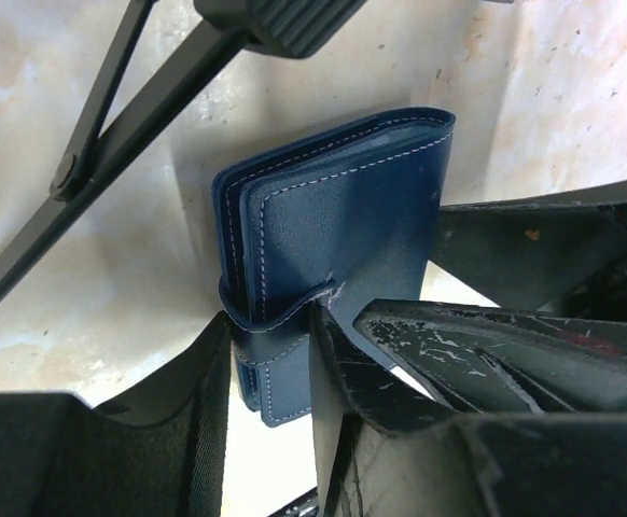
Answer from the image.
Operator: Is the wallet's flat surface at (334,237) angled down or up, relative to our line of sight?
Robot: Down
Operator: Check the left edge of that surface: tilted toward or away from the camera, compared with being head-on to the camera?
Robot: Toward the camera
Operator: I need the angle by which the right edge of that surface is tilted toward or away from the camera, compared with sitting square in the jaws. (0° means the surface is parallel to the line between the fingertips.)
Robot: 30° away from the camera
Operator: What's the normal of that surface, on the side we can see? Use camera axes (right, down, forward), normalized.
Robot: (0.56, 0.47, -0.68)
